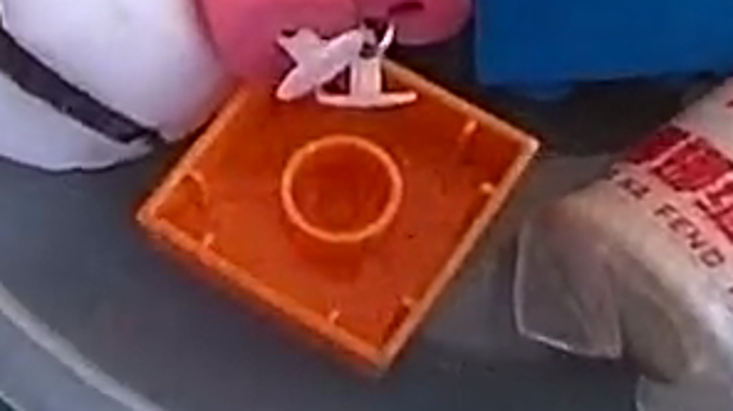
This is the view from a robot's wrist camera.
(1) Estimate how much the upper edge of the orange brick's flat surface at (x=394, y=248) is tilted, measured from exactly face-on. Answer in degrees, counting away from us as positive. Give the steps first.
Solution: Normal (right, down, forward): x=0.06, y=-0.24, z=-0.97
Result: 13
